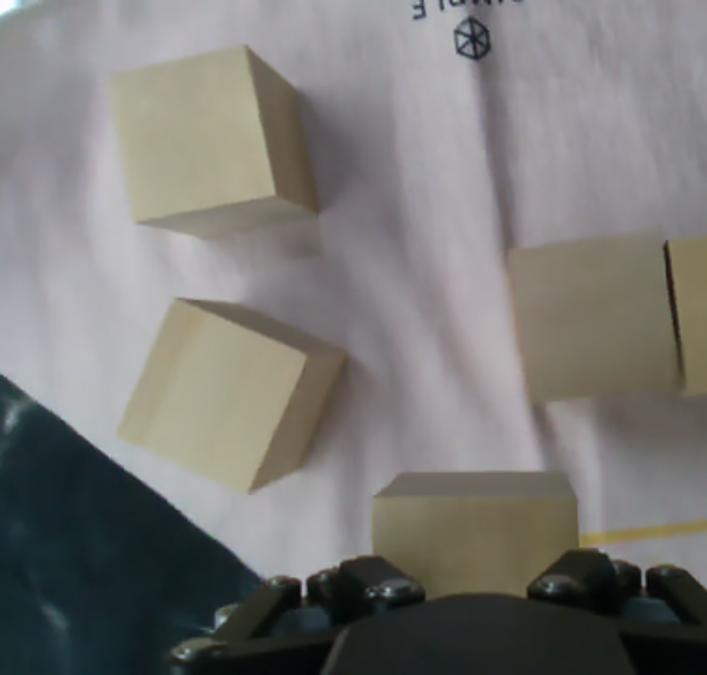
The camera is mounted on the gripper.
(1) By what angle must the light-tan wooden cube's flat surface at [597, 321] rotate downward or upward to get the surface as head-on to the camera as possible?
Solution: 0 degrees.
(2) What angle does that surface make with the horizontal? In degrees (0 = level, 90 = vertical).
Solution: 0 degrees.
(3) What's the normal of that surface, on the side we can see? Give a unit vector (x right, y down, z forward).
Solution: (-0.26, 0.02, -0.97)
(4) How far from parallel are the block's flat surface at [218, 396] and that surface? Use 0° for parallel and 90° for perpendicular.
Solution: 1 degree.
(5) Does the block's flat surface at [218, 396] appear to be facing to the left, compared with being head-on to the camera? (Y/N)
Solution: Y
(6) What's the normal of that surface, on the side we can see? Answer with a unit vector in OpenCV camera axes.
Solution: (-0.24, 0.01, -0.97)
